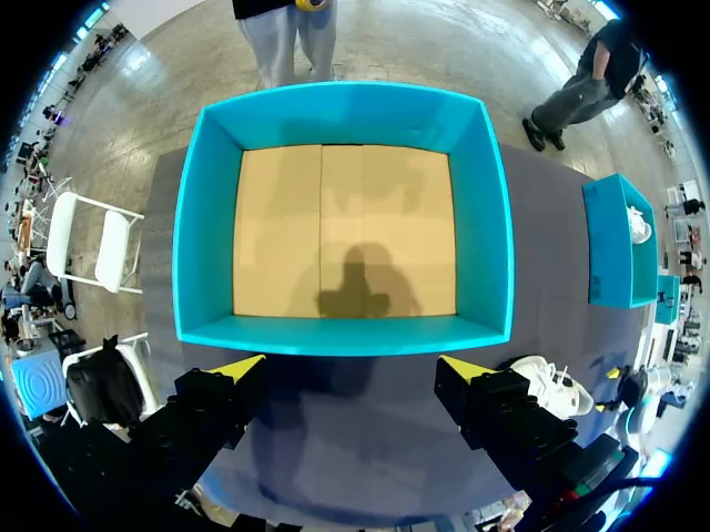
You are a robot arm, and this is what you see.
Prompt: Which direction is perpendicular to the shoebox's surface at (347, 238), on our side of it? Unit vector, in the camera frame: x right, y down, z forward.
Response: [0.02, -0.03, -1.00]

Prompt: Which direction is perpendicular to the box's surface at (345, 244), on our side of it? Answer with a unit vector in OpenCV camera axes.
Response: [0.01, -0.03, -1.00]

